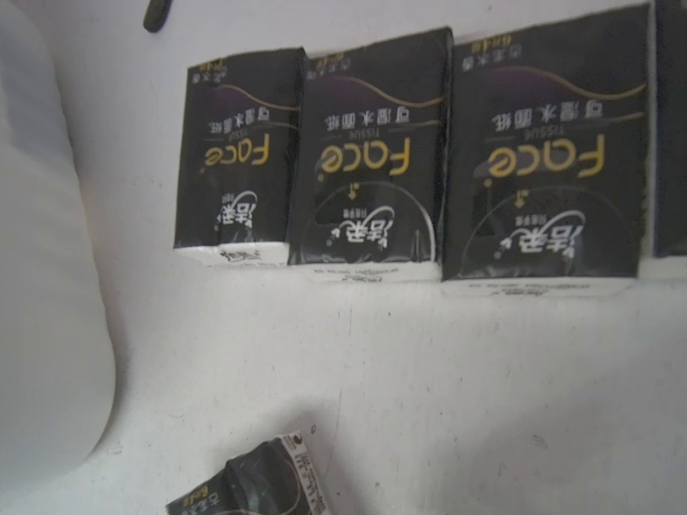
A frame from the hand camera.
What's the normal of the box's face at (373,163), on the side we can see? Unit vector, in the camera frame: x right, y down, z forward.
x=-0.32, y=-0.24, z=-0.92
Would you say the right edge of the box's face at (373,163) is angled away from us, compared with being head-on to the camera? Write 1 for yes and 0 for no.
0
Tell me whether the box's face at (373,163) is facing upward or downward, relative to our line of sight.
Up.
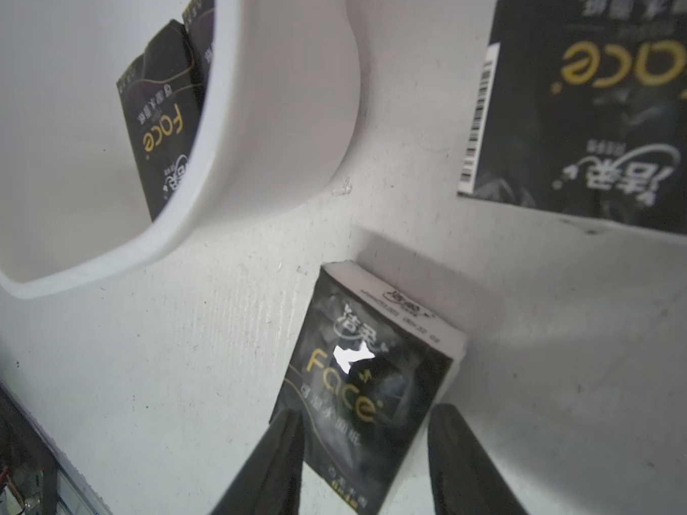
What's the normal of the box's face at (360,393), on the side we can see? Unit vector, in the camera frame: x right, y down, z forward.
x=-0.45, y=0.09, z=-0.89
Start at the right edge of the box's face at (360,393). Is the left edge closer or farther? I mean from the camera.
Farther.
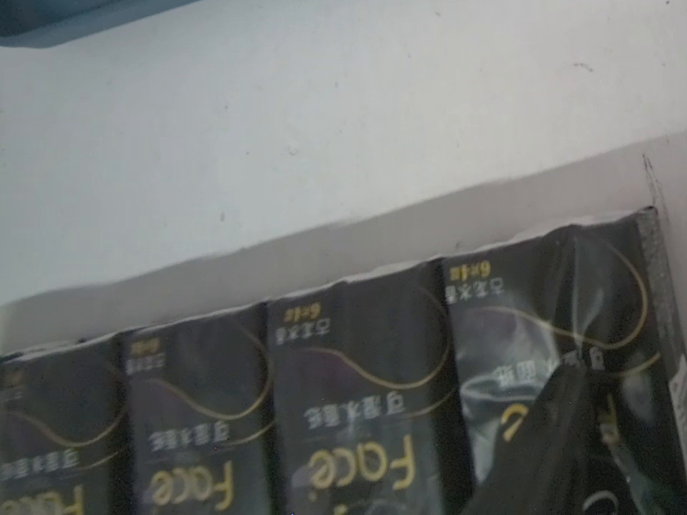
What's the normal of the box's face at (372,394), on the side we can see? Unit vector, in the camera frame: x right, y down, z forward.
x=-0.70, y=0.07, z=-0.71
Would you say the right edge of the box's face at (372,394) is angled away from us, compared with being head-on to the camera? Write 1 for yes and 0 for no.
0
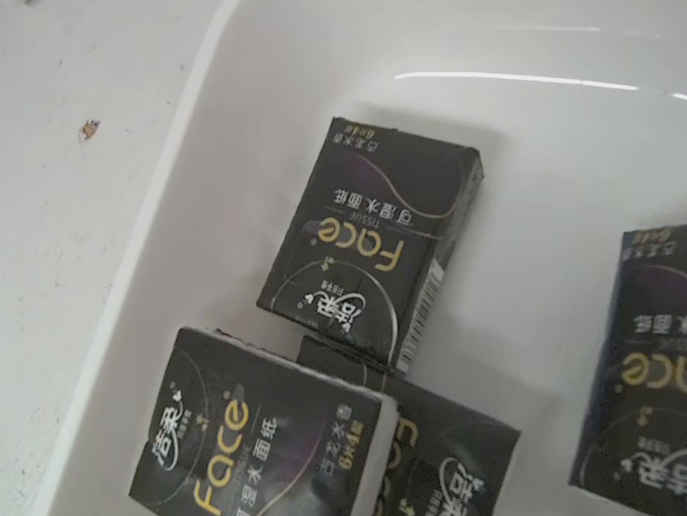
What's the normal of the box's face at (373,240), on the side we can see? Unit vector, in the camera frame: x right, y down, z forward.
x=-0.30, y=-0.26, z=-0.92
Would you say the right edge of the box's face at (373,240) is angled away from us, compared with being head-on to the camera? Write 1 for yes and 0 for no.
0
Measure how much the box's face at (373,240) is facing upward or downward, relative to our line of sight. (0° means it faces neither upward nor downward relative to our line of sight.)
Up by 17 degrees.
